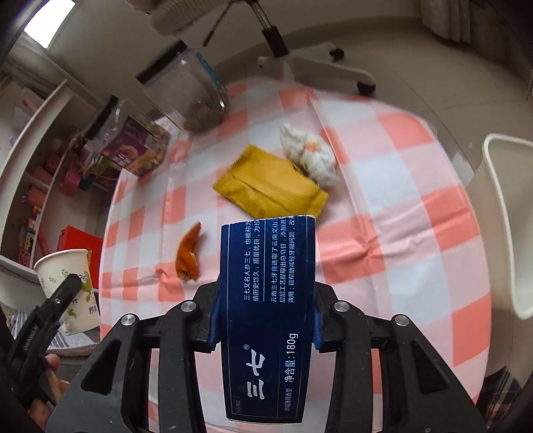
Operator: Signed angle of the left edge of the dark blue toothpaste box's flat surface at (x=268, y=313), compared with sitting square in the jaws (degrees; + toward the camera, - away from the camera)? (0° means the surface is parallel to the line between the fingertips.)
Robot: -11
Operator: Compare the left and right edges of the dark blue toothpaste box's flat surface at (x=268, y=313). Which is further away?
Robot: Left
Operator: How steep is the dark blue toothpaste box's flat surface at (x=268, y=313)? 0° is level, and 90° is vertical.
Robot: 15°
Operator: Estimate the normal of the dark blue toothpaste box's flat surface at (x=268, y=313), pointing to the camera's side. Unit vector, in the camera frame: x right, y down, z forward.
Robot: (-0.18, -0.27, -0.95)
